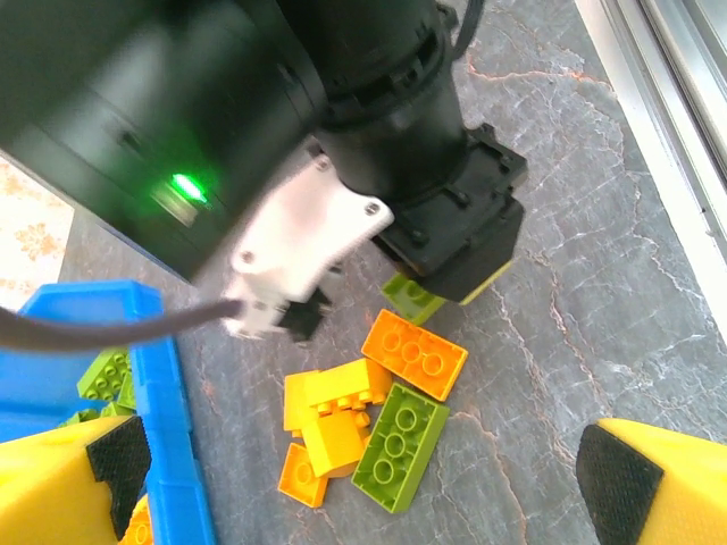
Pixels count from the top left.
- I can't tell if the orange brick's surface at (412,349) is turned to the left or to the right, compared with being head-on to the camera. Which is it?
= left
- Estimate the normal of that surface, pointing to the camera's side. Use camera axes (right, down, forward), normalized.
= (-0.50, -0.32, -0.80)
